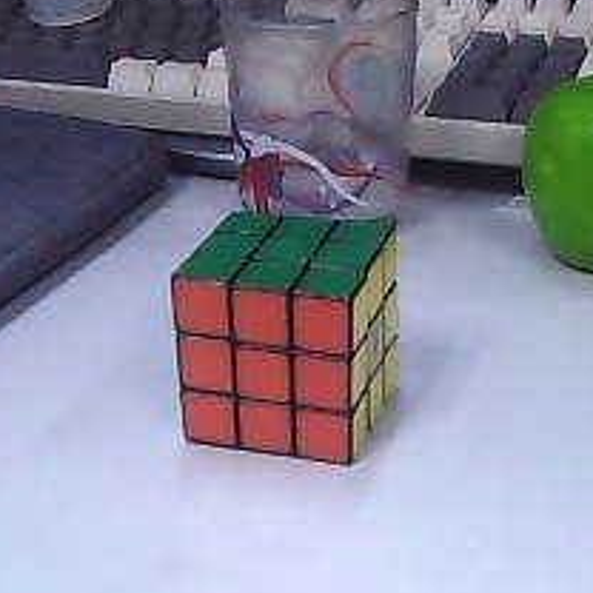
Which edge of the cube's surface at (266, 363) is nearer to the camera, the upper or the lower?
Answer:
the upper edge
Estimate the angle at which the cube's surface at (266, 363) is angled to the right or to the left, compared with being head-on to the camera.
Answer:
to the left by 21 deg
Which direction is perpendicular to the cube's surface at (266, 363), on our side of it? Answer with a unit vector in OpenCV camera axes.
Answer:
[-0.31, 0.41, -0.86]
